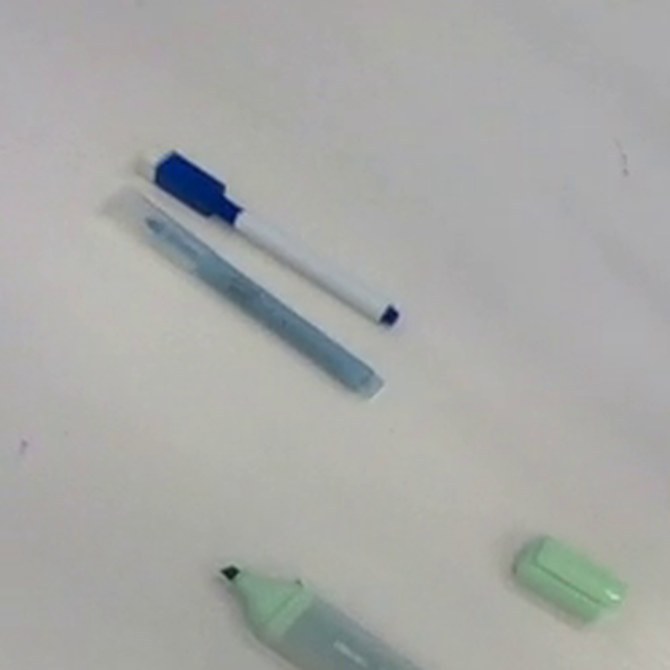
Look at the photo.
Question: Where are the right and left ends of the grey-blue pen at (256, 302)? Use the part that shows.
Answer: (378, 391) and (116, 198)

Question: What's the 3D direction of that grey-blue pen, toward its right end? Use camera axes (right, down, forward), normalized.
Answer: [0.75, 0.59, -0.29]

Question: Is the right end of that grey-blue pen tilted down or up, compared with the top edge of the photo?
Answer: Down.

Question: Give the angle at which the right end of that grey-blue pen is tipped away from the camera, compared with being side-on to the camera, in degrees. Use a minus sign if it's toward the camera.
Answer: -21

